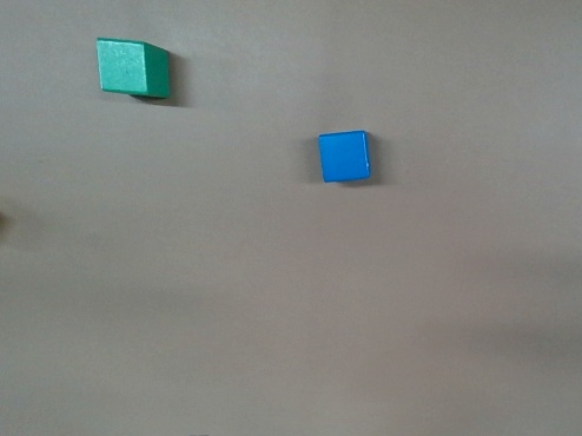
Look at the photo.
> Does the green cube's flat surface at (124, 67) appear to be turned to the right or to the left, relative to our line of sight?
to the left
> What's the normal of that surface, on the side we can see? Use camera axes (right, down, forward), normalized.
[-0.20, 0.18, -0.96]
